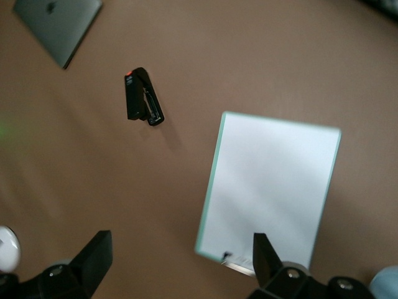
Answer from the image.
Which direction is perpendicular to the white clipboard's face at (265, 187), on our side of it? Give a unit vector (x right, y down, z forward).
[-0.39, 0.00, -0.92]
